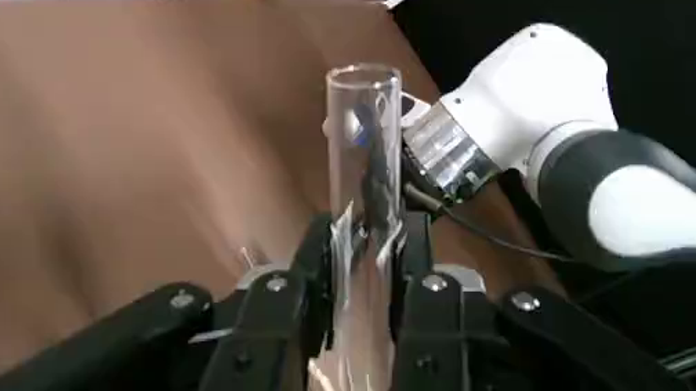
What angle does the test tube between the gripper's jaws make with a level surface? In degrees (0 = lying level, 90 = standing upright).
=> 36 degrees
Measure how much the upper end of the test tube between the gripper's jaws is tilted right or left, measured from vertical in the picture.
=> Right by 1 degree
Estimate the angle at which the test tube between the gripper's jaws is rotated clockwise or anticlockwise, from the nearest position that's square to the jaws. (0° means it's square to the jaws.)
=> Clockwise by 2 degrees
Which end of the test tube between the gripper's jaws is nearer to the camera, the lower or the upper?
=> Upper
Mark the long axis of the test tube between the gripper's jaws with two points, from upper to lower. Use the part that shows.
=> x=365, y=65 and x=361, y=390
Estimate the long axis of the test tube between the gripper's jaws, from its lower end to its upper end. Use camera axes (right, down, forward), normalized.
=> x=0.00, y=-0.93, z=-0.36
